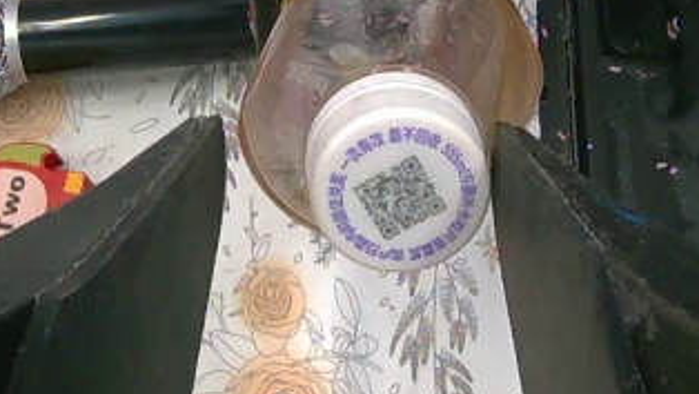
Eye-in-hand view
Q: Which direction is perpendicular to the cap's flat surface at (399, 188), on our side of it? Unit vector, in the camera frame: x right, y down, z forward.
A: (0.02, 0.46, -0.89)
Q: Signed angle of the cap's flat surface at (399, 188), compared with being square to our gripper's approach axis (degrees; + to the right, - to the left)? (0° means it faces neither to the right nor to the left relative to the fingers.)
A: 3
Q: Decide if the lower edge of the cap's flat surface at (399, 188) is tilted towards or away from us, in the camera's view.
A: away
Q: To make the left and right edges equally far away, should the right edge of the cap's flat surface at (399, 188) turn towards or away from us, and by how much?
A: turn it towards us by 5°
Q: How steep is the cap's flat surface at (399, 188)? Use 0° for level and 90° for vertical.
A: 41°
